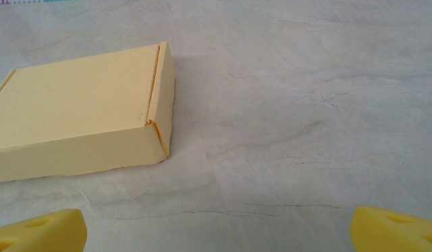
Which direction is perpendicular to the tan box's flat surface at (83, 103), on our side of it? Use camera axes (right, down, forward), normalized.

x=-0.14, y=-0.65, z=-0.75

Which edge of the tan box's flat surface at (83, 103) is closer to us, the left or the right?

the right edge

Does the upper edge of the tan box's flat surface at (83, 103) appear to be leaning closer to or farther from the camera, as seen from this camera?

farther from the camera

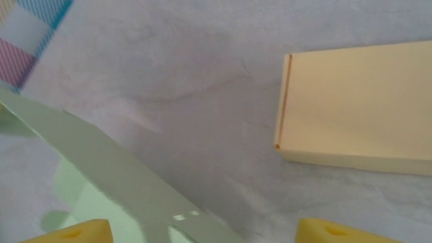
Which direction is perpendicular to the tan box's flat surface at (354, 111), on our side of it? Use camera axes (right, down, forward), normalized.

x=-0.44, y=-0.36, z=-0.83

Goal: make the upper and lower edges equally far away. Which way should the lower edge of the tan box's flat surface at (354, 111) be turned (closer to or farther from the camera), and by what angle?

turn it farther from the camera by 23°

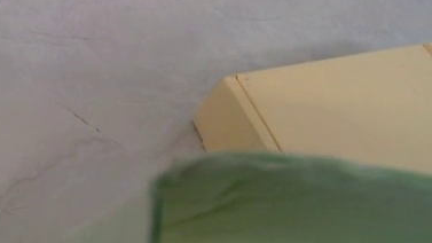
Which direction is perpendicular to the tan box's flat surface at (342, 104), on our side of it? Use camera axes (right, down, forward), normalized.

x=0.45, y=-0.54, z=-0.71

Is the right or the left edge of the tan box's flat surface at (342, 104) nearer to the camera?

the left edge

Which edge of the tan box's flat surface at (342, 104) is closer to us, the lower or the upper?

the lower edge

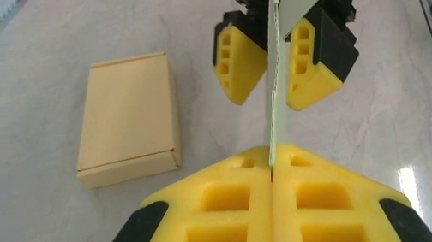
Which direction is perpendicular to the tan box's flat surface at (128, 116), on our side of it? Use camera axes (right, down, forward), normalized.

x=-0.10, y=-0.48, z=-0.87

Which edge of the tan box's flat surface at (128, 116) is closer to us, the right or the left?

the right edge

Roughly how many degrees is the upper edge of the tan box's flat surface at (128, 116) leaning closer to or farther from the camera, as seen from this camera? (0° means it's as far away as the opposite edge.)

farther from the camera by 32°

